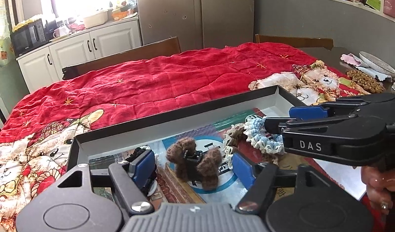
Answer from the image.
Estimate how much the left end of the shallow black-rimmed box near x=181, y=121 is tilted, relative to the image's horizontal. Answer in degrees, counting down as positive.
15

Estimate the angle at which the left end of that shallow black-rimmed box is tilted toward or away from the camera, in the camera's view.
16° toward

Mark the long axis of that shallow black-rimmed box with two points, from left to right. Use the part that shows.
x=62, y=150 and x=301, y=88

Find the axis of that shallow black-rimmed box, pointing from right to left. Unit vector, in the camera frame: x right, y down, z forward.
x=-0.94, y=0.25, z=-0.25

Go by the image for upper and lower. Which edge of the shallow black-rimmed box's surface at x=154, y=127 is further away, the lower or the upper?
Lower

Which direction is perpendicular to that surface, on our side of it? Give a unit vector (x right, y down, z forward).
x=0.31, y=0.15, z=-0.94

